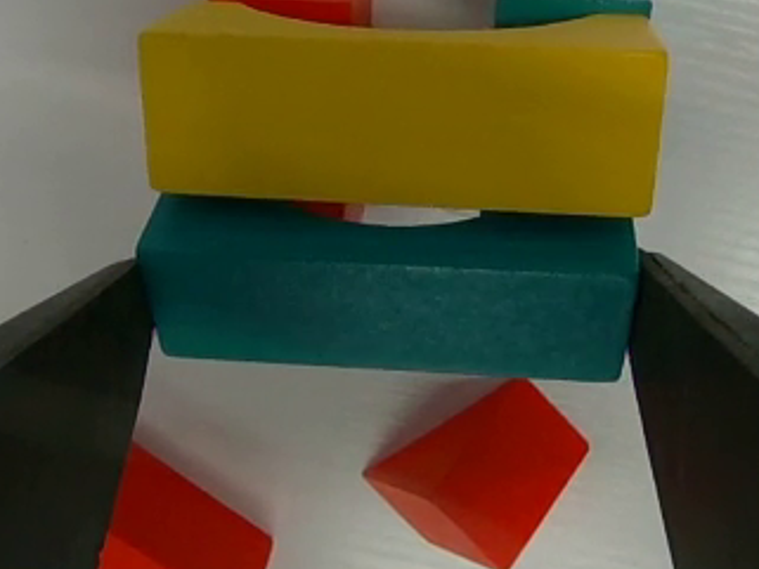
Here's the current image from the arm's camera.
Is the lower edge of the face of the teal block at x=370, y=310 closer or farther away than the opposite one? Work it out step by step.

Normal (right, down, forward): x=-0.10, y=0.58, z=-0.81
Result: farther away

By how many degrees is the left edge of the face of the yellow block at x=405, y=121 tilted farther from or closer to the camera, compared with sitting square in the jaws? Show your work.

Normal (right, down, forward): x=-0.12, y=0.46, z=-0.88
Line between the fingertips: x=1.00, y=-0.01, z=-0.05
Result: 5 degrees farther

